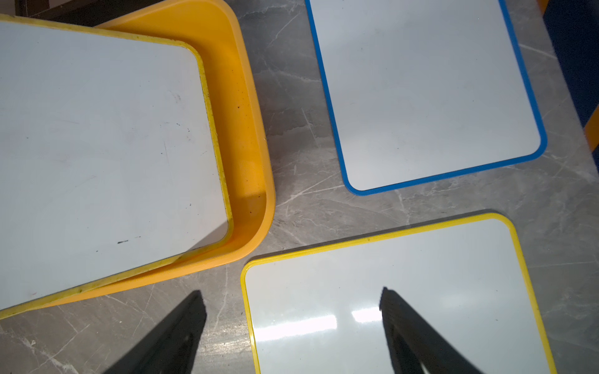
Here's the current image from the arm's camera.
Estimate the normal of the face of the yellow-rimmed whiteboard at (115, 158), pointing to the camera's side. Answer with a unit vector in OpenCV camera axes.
x=0.58, y=-0.17, z=-0.79
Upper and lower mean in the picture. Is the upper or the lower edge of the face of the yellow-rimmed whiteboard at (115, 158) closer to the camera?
lower
